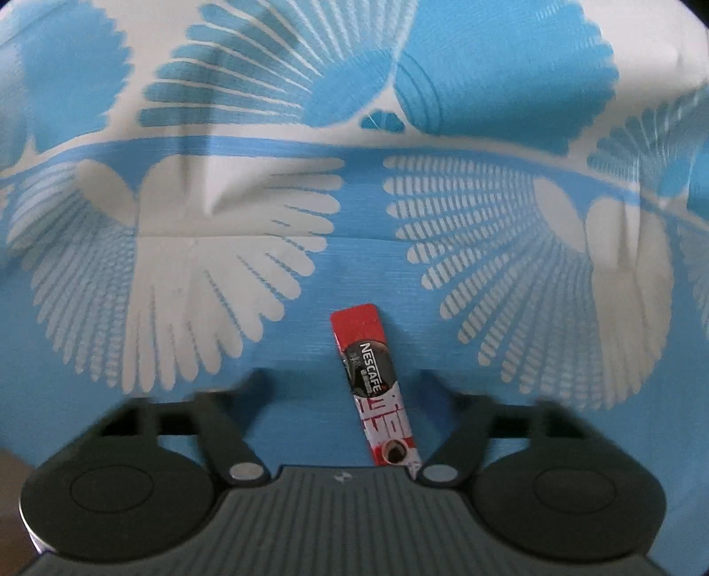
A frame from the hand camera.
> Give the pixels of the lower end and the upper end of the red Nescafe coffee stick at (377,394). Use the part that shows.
(404,480) and (349,307)
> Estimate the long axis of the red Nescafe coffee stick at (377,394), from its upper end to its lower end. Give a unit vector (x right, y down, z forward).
(0.30, 0.91, -0.27)
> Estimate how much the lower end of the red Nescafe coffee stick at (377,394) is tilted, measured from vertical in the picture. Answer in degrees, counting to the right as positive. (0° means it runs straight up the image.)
18
